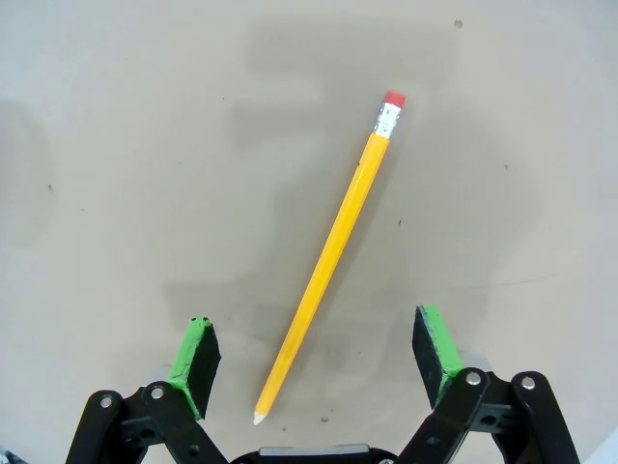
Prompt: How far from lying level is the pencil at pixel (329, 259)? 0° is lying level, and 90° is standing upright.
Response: 0°.

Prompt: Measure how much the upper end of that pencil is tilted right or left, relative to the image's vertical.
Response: 23° right.

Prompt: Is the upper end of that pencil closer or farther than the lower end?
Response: Closer.

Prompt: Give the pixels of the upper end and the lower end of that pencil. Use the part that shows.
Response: (399, 93) and (255, 424)

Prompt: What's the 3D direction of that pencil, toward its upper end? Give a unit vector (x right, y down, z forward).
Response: x=0.35, y=-0.88, z=-0.34

